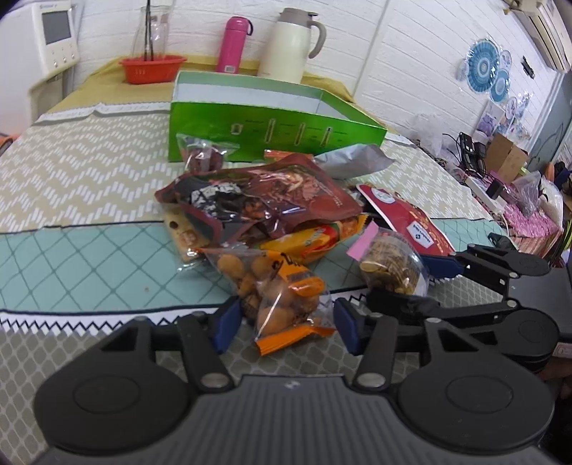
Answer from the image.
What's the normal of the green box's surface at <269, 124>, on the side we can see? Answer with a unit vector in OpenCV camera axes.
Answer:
[0.31, 0.70, -0.64]
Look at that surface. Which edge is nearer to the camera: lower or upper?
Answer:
Upper.
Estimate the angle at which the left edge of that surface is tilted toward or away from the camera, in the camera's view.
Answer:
Toward by 16°.
